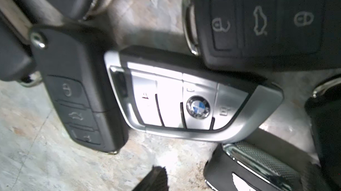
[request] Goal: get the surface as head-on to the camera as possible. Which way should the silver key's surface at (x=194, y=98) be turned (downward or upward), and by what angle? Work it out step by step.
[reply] Normal (right, down, forward): x=-0.39, y=0.38, z=-0.84
Result: turn it 25 deg up
